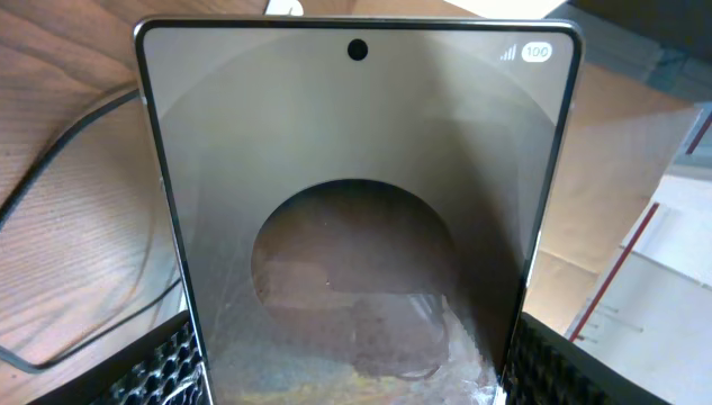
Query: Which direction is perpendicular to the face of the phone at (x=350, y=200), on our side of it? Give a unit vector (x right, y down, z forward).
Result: [0.02, 0.36, -0.93]
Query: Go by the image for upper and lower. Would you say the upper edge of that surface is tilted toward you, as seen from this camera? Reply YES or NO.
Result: YES
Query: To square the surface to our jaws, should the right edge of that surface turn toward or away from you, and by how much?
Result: turn it toward me by 1°
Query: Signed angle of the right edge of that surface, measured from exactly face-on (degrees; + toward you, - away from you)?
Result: 0
